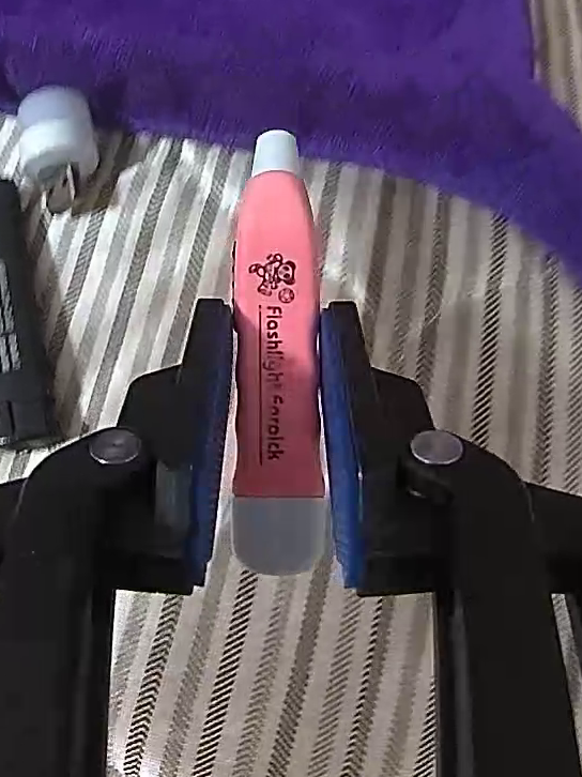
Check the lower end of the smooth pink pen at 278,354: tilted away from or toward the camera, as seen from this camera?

toward the camera

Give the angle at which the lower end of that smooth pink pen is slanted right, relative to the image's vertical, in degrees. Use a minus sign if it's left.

1

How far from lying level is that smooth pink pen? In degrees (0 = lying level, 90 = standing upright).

6°

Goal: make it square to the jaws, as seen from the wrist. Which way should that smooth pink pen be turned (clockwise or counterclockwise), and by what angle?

turn it clockwise by 2°

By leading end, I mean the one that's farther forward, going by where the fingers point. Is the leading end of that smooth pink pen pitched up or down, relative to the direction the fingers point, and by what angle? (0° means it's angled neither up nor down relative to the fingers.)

up by 48°

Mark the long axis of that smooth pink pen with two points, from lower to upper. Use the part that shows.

283,575 and 274,132

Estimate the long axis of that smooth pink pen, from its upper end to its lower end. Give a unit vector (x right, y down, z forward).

(0.03, 0.99, -0.12)

